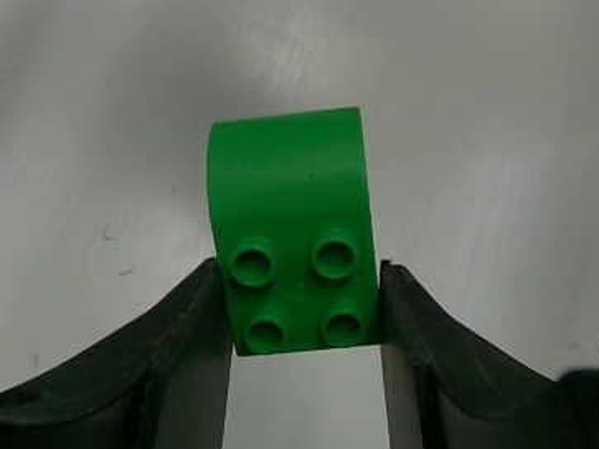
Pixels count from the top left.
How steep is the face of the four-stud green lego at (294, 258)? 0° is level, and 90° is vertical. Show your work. Normal (right, down, forward): [-0.01, 0.37, -0.93]
Up: [0.11, -0.19, -0.97]
Result: 33°
